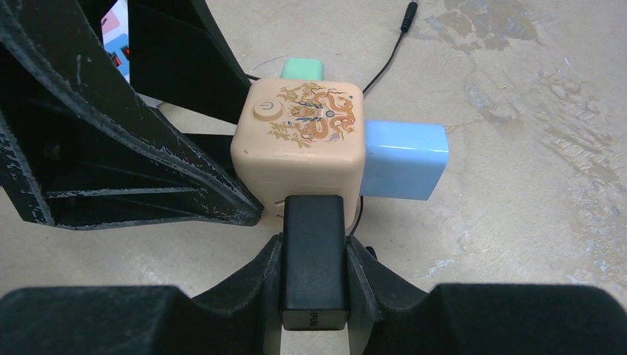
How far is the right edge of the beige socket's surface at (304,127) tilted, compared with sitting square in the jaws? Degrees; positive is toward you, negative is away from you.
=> -1
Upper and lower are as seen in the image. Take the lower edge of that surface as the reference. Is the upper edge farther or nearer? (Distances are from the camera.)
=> farther
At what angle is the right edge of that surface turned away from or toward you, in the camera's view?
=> toward me by 1°
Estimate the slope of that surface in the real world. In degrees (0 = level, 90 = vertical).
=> 20°
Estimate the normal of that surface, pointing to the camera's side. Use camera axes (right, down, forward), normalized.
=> (0.01, -0.58, -0.81)
